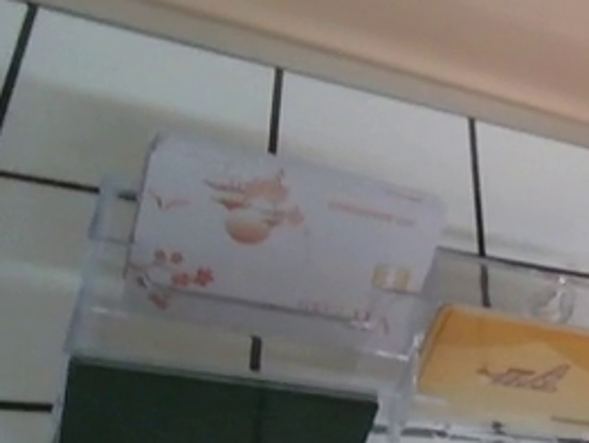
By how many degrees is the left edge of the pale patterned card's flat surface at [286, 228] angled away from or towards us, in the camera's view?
3° towards.
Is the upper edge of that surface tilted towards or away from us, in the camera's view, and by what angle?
15° towards.
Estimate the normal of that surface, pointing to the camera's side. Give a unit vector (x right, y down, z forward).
x=0.07, y=0.25, z=-0.97
